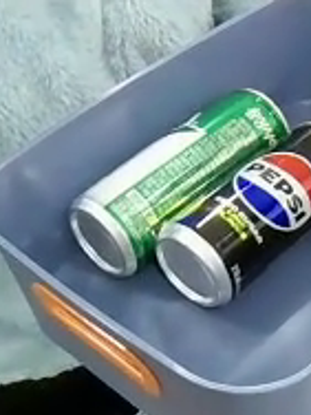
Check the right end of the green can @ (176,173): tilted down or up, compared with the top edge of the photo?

Up

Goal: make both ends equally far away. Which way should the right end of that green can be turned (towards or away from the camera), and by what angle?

Turn it 30° towards the camera

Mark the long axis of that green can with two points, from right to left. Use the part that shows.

(271,99) and (83,251)

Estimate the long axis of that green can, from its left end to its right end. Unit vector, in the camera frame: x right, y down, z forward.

x=0.68, y=-0.59, z=0.44

